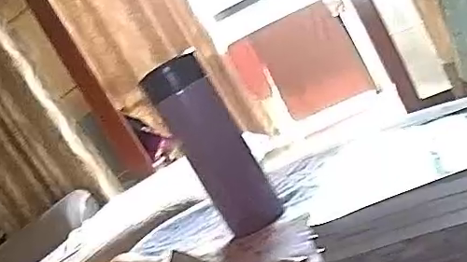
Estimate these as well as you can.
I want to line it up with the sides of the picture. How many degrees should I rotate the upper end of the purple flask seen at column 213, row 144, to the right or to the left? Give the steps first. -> Ends: upper column 168, row 60; lower column 259, row 229
Result: Turn it 28° right
